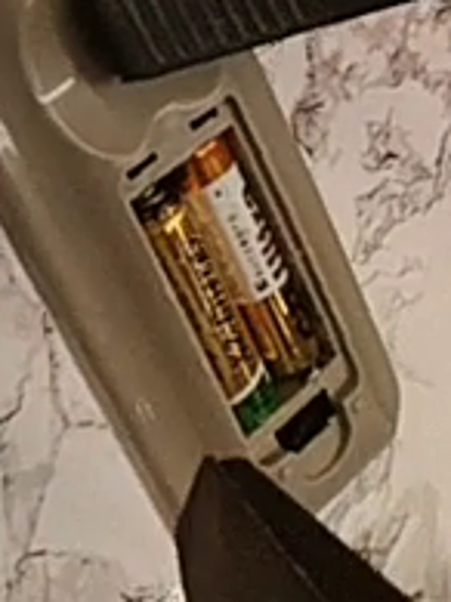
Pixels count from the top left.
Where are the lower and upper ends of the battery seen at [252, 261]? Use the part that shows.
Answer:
[302, 375] and [199, 147]
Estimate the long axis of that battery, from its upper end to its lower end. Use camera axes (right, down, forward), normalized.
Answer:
[0.38, 0.79, 0.47]
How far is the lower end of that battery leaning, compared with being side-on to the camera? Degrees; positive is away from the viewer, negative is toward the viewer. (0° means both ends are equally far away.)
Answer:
27
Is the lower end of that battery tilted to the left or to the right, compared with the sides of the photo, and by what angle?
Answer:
24 degrees right.
